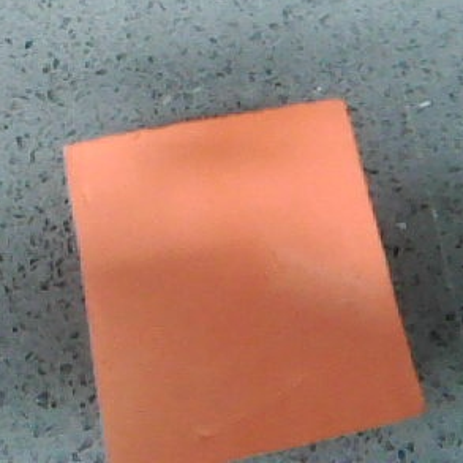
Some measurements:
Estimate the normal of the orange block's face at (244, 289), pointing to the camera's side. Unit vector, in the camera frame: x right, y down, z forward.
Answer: x=0.12, y=-0.17, z=-0.98
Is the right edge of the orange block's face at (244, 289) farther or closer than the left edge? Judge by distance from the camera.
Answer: Farther
